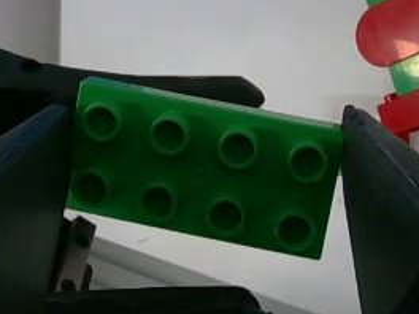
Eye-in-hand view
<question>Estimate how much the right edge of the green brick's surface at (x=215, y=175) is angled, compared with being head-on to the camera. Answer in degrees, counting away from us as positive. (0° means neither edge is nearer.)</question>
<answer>-5</answer>
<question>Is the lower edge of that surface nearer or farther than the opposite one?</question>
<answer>Farther.</answer>
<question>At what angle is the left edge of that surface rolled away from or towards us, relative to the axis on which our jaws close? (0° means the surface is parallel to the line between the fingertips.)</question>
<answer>Away from us by 3°.</answer>
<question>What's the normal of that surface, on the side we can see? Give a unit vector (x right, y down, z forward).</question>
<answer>x=-0.09, y=0.29, z=-0.95</answer>
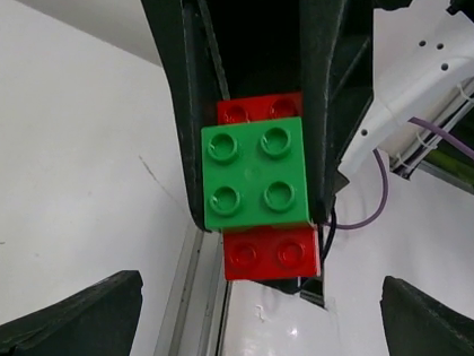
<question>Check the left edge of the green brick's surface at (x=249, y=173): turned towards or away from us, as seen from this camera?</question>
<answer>Away from us.</answer>
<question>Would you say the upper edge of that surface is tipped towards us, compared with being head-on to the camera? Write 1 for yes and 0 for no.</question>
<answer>0</answer>
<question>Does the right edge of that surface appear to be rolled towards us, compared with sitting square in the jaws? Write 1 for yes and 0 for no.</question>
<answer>1</answer>
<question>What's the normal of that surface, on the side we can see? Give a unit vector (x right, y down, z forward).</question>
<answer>x=-0.31, y=-0.23, z=-0.92</answer>
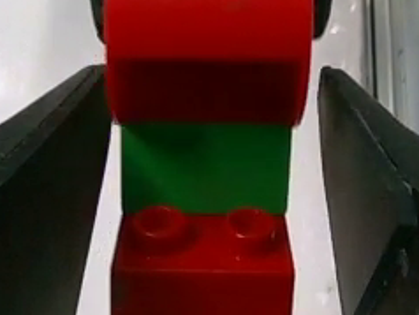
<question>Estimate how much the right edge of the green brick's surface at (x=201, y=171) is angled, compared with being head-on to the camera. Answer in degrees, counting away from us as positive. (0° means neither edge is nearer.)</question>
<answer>-5</answer>
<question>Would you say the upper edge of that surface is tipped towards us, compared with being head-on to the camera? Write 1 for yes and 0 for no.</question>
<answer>1</answer>
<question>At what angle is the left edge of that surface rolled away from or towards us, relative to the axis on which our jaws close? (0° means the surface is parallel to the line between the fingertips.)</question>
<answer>Away from us by 1°.</answer>
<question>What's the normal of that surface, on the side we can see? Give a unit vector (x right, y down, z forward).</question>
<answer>x=-0.05, y=0.66, z=-0.75</answer>
